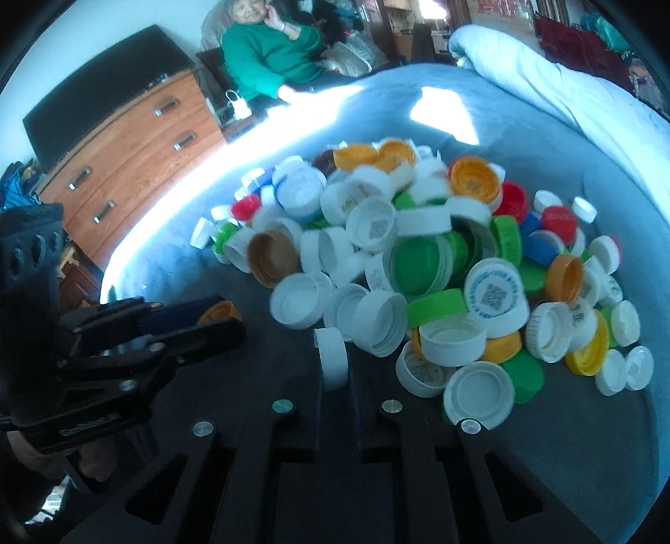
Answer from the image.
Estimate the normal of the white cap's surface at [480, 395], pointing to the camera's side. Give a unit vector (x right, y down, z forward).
x=-0.55, y=-0.30, z=-0.78

